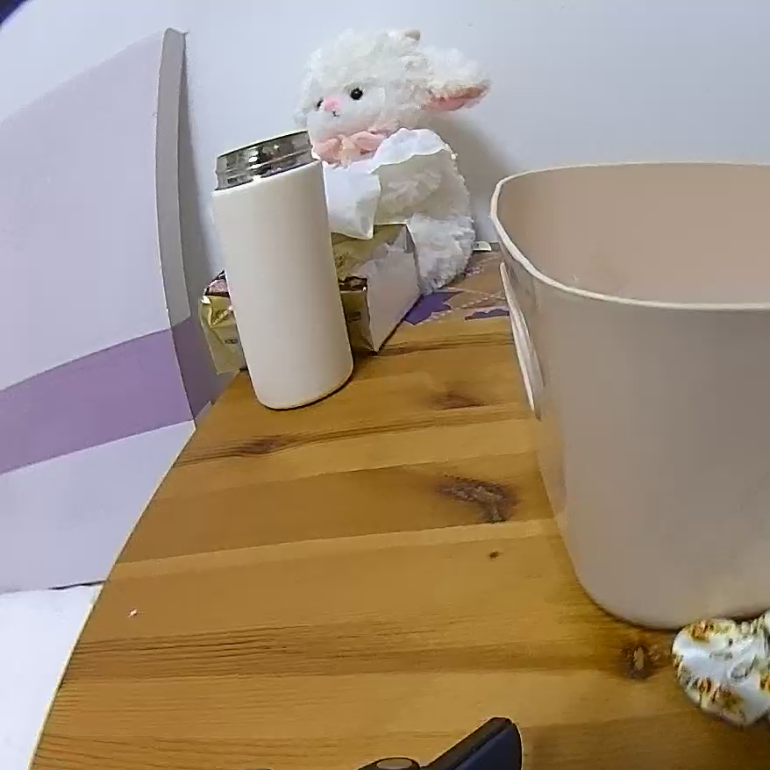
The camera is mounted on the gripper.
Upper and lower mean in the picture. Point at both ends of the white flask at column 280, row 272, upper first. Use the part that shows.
column 260, row 141 and column 311, row 402
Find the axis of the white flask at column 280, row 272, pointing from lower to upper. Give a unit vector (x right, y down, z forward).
[-0.21, -0.87, -0.45]
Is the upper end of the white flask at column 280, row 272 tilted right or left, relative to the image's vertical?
left
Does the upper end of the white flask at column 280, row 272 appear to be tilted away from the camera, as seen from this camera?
no
